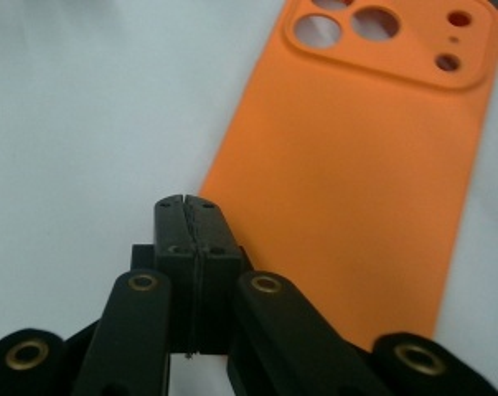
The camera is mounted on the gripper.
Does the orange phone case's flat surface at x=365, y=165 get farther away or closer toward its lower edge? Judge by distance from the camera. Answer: closer
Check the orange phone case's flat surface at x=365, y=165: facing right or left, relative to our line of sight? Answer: right
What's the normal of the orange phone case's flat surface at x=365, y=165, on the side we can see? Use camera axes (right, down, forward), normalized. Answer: (0.09, -0.31, -0.95)
